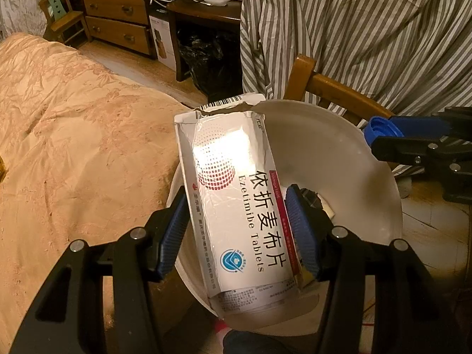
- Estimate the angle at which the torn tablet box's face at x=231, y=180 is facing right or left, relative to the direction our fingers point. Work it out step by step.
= Normal (right, down, forward): [-0.10, -0.24, -0.97]
Fingers: [0.01, -0.44, 0.90]
Result: 7 deg left
